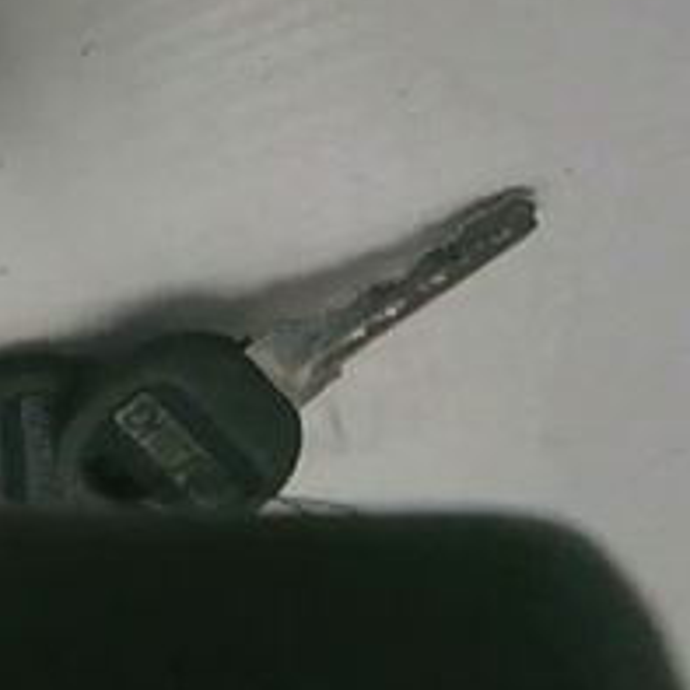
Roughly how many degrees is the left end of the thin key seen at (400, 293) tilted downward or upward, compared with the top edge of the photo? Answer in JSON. {"direction": "down", "degrees": 34}
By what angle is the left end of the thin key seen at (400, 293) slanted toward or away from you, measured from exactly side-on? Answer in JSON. {"direction": "away", "degrees": 11}
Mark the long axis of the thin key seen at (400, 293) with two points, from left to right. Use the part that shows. (271, 380) and (536, 200)
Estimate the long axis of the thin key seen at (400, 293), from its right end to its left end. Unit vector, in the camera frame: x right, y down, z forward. x=-0.78, y=0.58, z=0.23
